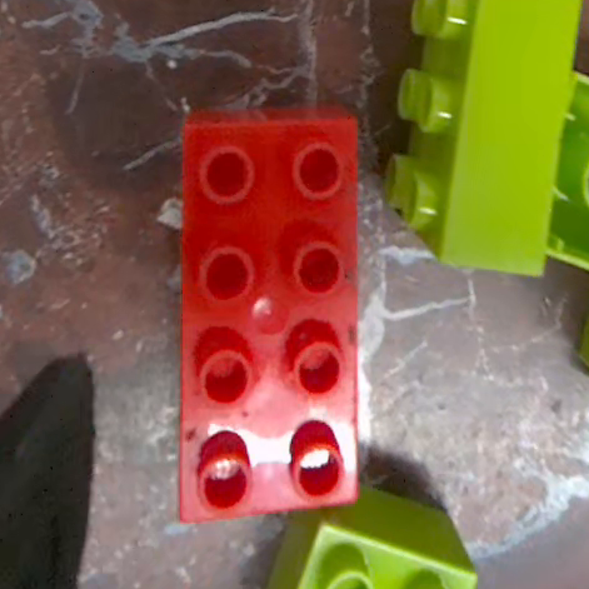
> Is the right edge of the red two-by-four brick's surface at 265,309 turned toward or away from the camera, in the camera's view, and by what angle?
Away by 6°
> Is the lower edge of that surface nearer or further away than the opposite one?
Further away
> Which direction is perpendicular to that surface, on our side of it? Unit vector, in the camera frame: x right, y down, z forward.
x=0.13, y=0.29, z=-0.95
